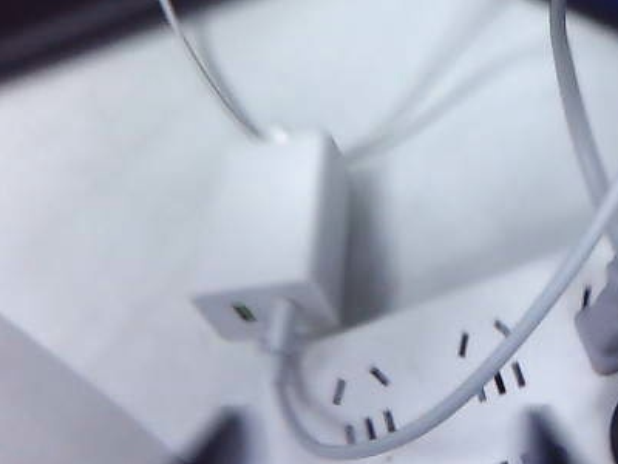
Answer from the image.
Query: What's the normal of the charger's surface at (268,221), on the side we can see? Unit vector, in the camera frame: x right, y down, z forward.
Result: x=-0.42, y=-0.45, z=-0.78
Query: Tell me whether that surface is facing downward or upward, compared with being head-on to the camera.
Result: up
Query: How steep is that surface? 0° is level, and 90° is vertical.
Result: 8°
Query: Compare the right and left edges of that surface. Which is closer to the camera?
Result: right
